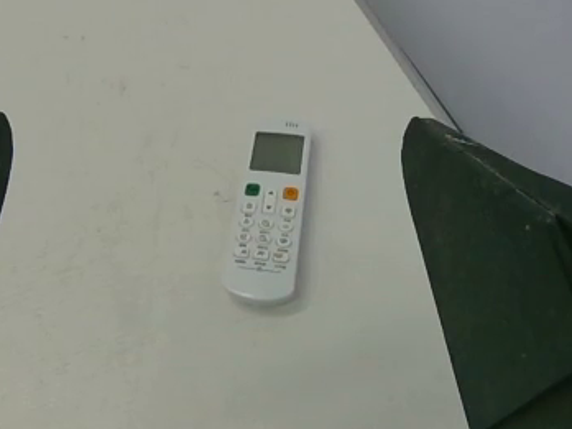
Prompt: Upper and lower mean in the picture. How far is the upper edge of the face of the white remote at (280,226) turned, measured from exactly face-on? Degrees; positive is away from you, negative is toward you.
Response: 29

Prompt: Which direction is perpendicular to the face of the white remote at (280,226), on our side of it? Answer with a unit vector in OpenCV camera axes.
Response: (0.01, -0.50, -0.87)

